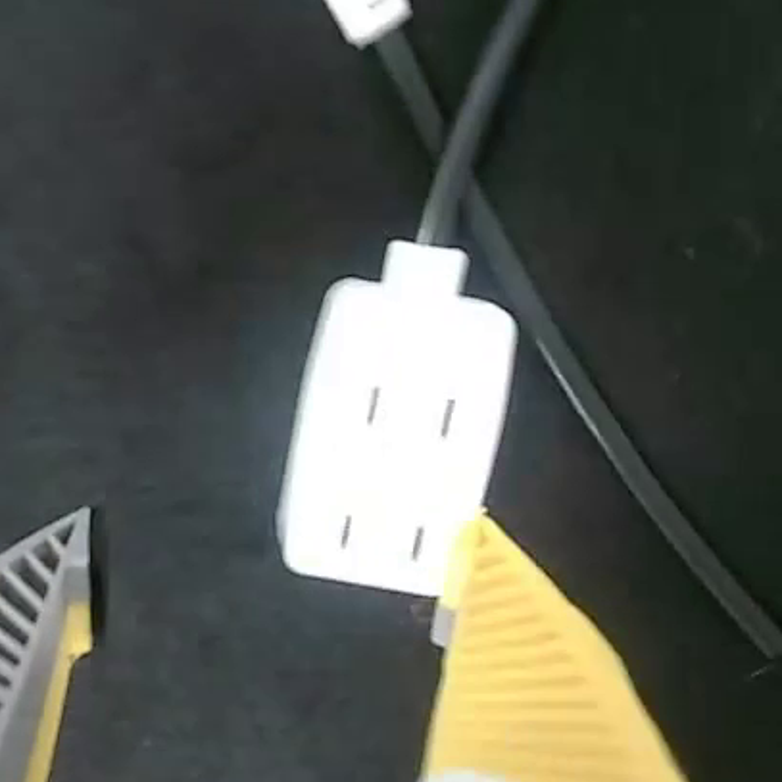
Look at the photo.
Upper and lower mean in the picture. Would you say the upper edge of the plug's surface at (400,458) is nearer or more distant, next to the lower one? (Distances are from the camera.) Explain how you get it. Normal (right, down, forward): x=0.12, y=0.12, z=-0.99
Result: nearer
